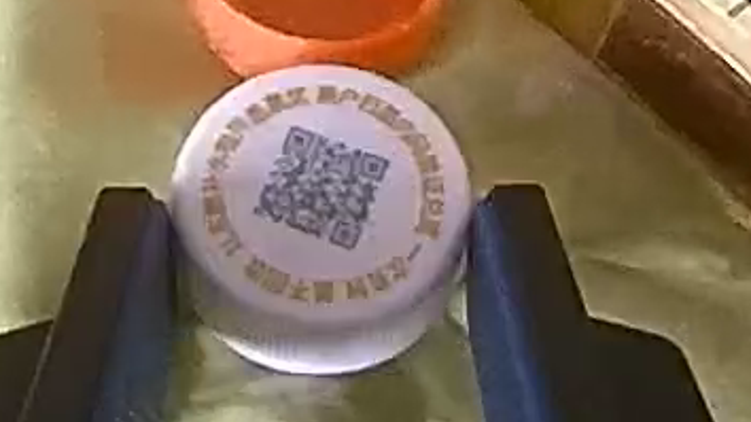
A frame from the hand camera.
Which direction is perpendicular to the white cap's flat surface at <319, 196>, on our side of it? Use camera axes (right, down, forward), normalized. x=0.05, y=-0.45, z=-0.89
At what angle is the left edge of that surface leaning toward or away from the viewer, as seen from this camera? 1° toward
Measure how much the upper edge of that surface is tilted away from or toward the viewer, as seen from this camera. 28° away
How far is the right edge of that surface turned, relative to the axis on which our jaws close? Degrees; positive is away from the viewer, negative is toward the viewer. 0
